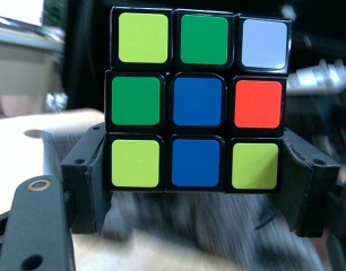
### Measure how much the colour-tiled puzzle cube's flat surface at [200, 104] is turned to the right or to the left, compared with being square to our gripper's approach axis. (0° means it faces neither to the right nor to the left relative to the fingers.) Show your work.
Normal (right, down, forward): x=0.06, y=0.10, z=-0.99
Fingers: x=-0.04, y=-0.30, z=0.95
Result: To the right by 1°

